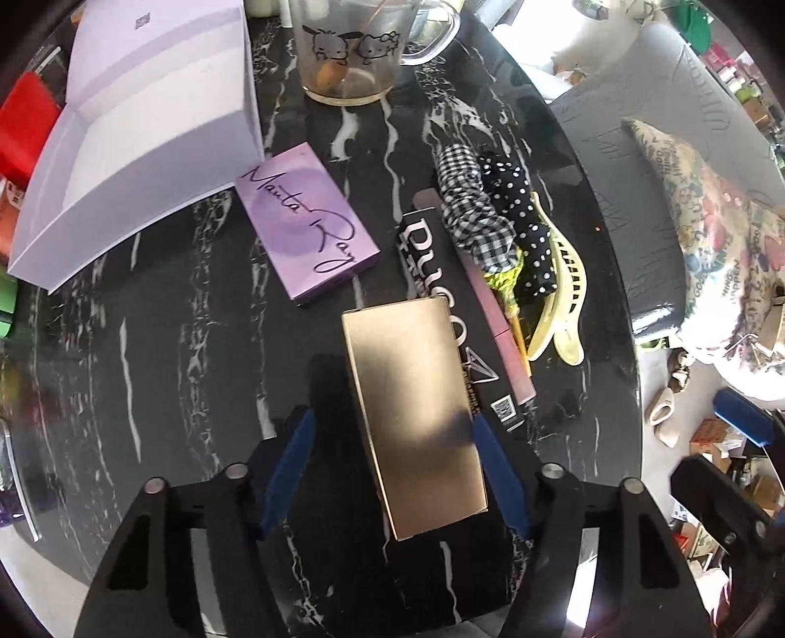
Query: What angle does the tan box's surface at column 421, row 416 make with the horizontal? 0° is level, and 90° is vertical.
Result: 1 deg.
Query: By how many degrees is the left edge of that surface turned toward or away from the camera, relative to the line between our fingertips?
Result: 8 deg toward.
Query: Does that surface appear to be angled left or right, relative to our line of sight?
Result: Right.
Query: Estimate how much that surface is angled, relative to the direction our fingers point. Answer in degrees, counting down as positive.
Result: -24
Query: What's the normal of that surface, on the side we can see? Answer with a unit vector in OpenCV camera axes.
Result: (0.16, -0.19, -0.97)
